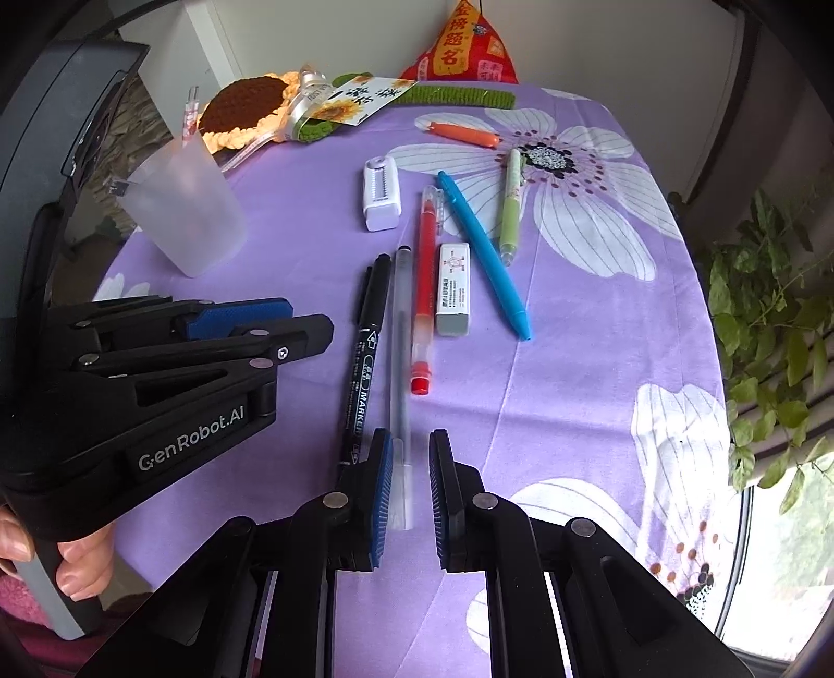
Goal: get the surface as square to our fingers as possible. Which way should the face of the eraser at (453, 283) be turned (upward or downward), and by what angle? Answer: turn it 40° down
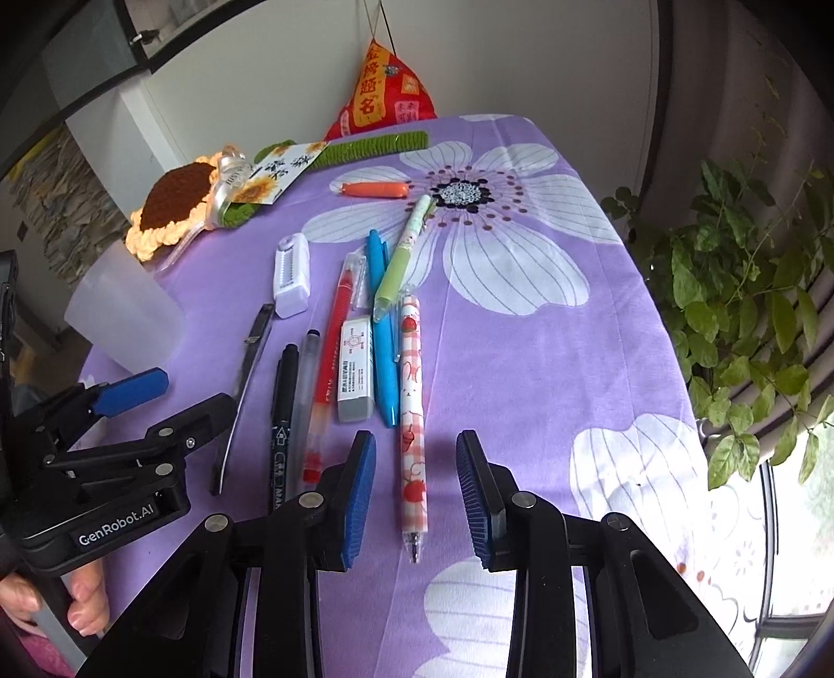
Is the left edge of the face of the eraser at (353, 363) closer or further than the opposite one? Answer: further
